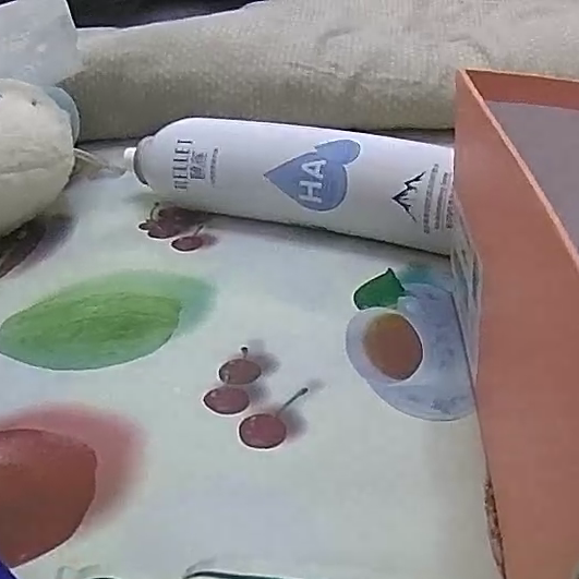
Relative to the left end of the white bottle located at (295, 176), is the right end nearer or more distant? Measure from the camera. Nearer.
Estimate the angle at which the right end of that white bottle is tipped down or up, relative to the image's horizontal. 8° down.
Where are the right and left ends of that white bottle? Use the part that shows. (457, 205) and (131, 161)
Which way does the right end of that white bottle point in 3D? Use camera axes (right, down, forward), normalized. x=0.90, y=0.18, z=-0.40
